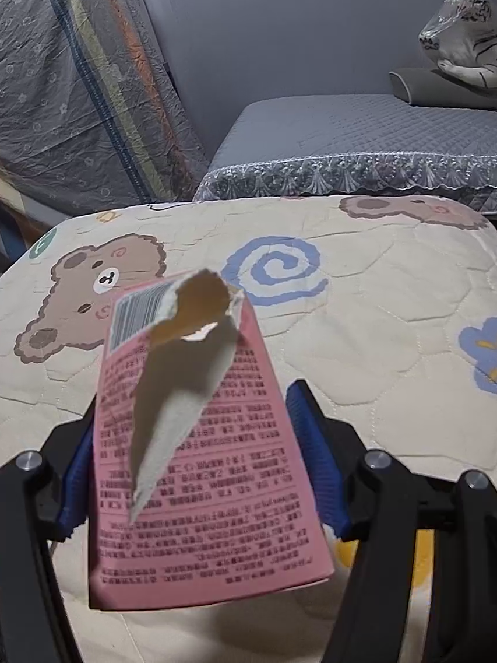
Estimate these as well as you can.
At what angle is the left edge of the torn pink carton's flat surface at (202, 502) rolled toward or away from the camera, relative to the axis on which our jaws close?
toward by 4 degrees
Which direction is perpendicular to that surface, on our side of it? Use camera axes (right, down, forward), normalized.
x=0.18, y=-0.47, z=-0.87
